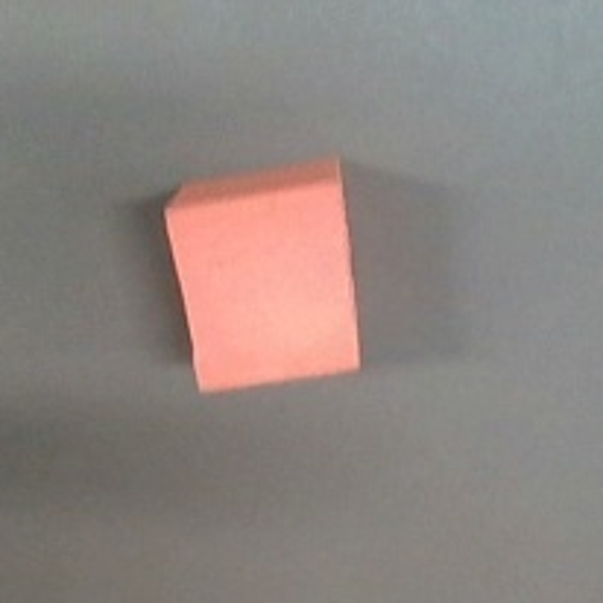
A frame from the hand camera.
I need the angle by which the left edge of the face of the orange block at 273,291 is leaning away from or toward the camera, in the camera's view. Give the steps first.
Normal (right, down, forward): [-0.05, 0.20, -0.98]
Result: away from the camera by 4°

